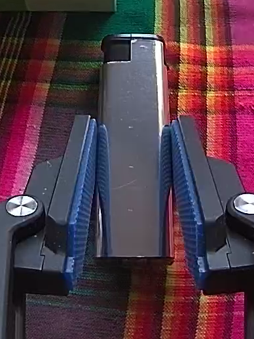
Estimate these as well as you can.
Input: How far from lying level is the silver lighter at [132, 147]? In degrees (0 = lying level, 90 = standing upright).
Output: 5 degrees.
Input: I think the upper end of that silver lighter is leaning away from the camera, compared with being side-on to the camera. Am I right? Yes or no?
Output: Yes.
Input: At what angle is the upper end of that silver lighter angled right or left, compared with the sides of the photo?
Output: 1 degree right.
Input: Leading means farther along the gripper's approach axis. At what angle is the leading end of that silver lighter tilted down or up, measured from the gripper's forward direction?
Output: 41 degrees up.
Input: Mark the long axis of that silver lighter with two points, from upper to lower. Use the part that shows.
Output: [133, 33] and [131, 259]
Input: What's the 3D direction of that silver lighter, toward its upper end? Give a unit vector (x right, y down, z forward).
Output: (0.02, -0.97, 0.24)
